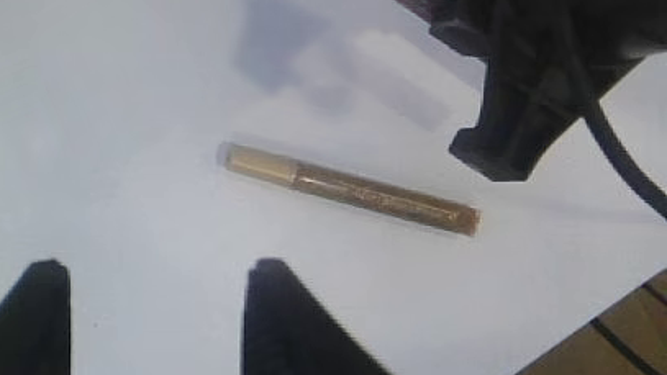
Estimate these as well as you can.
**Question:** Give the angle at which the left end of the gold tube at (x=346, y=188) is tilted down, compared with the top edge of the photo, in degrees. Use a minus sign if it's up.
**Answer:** -15

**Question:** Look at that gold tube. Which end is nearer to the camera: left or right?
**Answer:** the left end

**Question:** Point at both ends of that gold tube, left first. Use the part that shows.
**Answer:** (x=226, y=155) and (x=478, y=224)

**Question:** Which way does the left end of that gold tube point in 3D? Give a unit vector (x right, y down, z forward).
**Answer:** [-0.91, -0.24, -0.35]

